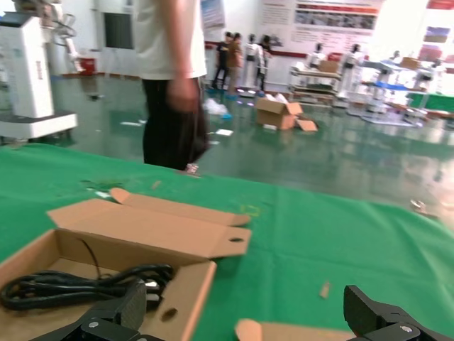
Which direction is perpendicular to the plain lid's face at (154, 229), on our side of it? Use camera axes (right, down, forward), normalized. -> x=0.16, y=-0.98, z=-0.09
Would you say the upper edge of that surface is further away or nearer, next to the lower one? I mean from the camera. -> Further away
